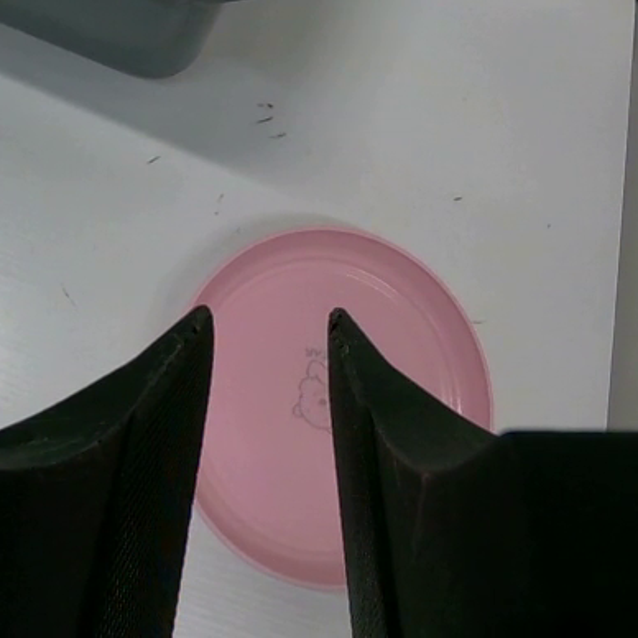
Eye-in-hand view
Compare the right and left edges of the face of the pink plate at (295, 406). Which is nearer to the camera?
The left edge
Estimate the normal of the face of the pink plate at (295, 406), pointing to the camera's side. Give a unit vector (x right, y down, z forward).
x=0.33, y=-0.17, z=-0.93
